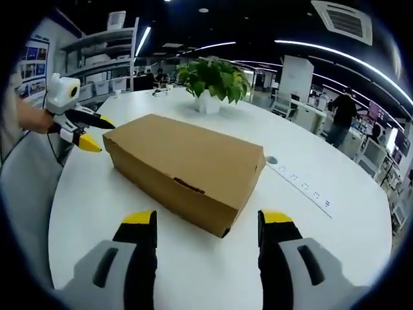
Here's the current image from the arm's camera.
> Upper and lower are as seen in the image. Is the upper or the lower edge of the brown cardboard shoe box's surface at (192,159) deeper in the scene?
The upper edge
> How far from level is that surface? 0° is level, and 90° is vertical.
1°
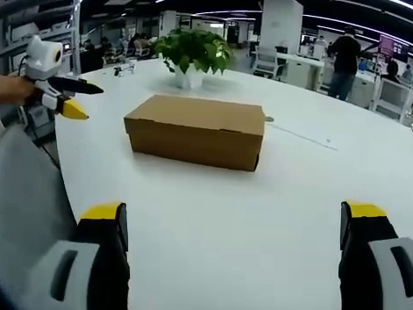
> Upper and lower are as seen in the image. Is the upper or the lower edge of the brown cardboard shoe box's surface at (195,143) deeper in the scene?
The lower edge
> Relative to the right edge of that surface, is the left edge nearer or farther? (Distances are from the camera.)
Farther
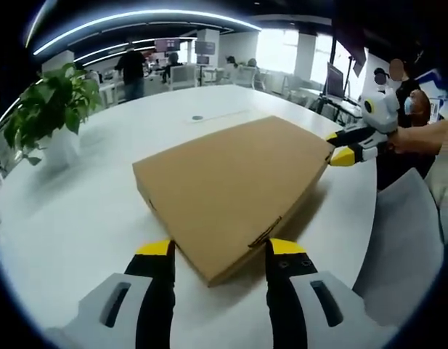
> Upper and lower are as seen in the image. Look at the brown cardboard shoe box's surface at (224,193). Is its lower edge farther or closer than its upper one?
Closer
